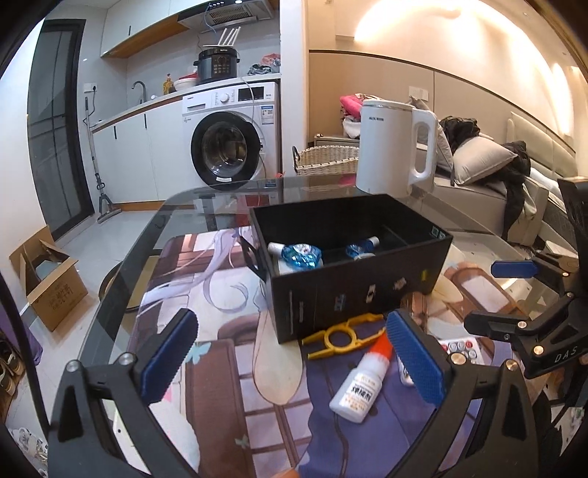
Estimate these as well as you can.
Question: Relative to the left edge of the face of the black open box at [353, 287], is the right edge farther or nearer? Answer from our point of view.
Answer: Farther

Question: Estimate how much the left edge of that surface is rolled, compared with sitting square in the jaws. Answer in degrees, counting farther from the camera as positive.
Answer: -17

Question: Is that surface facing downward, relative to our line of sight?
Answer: Yes

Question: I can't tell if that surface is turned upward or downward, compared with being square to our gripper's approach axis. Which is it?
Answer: Down

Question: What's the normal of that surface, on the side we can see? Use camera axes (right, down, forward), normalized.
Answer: [0.30, 0.46, -0.84]

